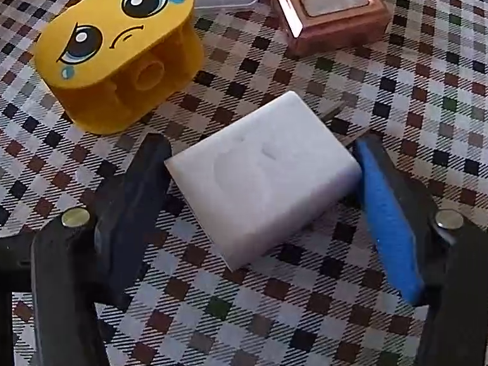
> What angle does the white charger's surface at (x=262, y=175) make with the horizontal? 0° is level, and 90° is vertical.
1 degree
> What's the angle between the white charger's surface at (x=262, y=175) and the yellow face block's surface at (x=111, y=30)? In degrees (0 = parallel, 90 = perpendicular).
1 degree
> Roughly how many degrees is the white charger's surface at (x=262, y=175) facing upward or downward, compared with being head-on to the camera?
21 degrees upward
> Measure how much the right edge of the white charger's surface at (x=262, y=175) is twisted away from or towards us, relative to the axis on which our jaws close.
0 degrees
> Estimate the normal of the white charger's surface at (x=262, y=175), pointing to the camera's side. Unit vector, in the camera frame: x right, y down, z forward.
[-0.03, -0.34, -0.94]
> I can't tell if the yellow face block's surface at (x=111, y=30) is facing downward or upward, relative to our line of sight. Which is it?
upward
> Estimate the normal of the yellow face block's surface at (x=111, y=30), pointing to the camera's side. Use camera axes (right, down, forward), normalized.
[-0.03, -0.32, -0.95]
